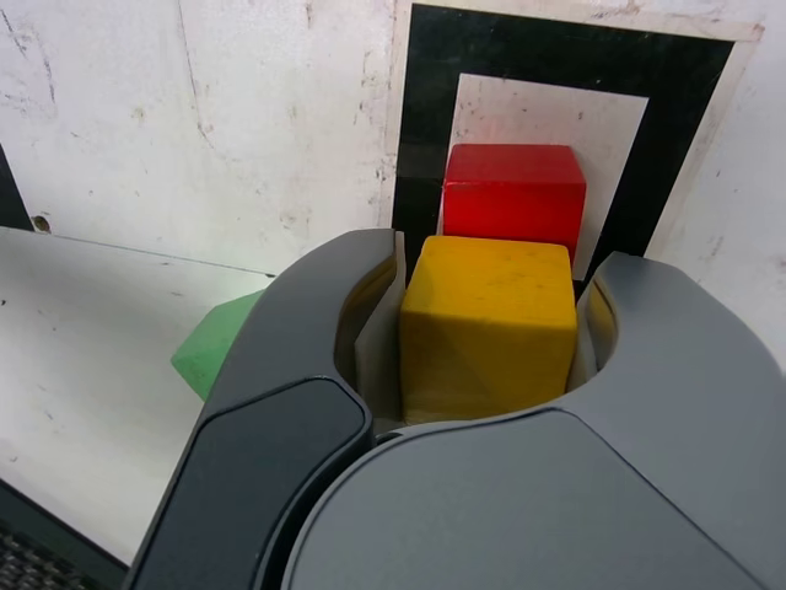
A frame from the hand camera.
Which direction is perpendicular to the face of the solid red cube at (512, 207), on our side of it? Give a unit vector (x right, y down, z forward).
(-0.17, 0.42, -0.89)
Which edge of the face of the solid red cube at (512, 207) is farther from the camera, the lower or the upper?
the lower edge
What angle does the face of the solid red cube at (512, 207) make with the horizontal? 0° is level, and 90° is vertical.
8°
